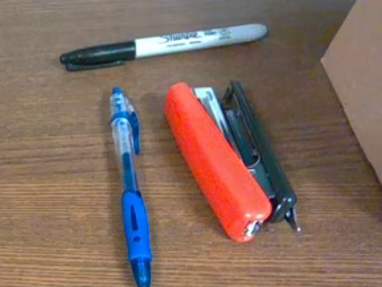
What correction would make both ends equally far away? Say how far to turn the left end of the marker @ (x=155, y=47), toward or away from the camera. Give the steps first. Ends: left (x=60, y=63); right (x=266, y=28)
Axis, right to left (right, down, forward): [-0.93, 0.10, -0.35]
Result: turn it away from the camera by 18°
